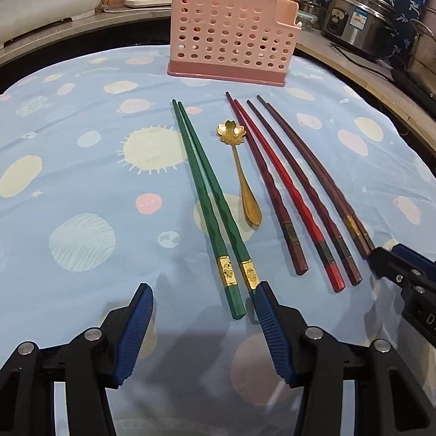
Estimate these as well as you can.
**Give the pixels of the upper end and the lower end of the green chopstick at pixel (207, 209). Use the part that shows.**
(174, 99) and (239, 319)

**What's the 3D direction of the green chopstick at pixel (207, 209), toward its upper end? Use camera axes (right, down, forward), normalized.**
x=-0.26, y=-0.81, z=0.53

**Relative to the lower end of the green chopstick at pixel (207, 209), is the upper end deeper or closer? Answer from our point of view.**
deeper

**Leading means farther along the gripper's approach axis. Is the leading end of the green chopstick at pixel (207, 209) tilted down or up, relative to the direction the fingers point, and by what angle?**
up by 42°

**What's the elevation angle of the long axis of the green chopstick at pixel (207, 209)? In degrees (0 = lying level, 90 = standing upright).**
1°

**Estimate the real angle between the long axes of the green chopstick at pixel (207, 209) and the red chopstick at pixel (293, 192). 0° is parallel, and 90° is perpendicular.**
1°

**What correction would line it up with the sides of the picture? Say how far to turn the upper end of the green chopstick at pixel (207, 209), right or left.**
turn it right by 17°

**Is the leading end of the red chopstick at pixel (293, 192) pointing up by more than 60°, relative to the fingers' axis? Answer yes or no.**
no

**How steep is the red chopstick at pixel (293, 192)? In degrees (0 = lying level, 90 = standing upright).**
1°

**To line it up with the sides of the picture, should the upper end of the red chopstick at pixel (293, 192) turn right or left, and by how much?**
turn it right by 29°

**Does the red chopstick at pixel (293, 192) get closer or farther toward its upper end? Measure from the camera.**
farther

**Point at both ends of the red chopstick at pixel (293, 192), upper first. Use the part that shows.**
(234, 100) and (341, 290)

